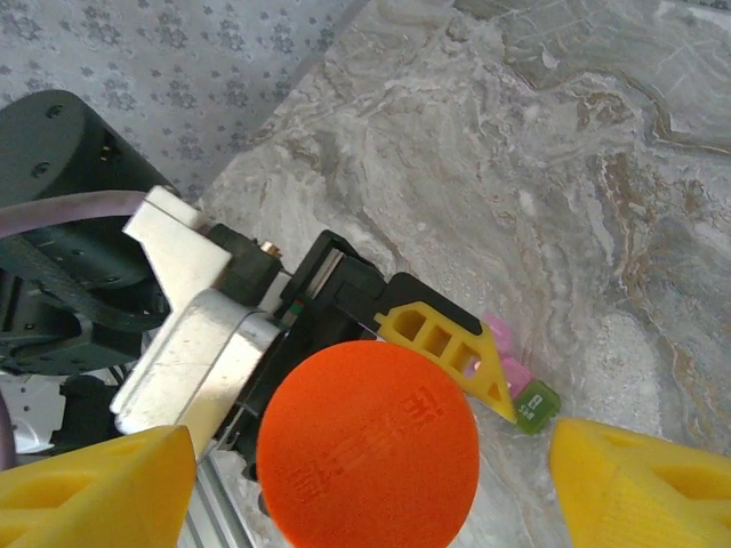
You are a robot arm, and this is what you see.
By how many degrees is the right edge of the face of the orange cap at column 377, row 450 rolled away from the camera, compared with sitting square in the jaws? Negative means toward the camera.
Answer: -6
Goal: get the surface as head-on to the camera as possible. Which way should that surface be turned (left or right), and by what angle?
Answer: Turn it right by 5 deg.
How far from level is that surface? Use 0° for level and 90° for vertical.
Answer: 24 deg.
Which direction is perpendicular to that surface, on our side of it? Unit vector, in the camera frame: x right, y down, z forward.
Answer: x=-0.11, y=-0.20, z=-0.97
